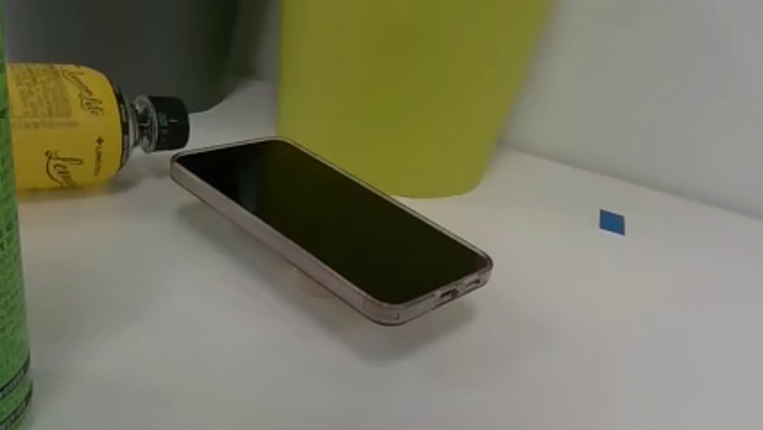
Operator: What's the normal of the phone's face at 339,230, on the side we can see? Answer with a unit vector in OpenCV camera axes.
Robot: (0.19, -0.88, -0.43)
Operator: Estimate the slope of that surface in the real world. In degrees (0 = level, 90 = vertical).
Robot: 1°
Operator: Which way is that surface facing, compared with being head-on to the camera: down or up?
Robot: up
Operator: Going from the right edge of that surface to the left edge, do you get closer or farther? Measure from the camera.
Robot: closer
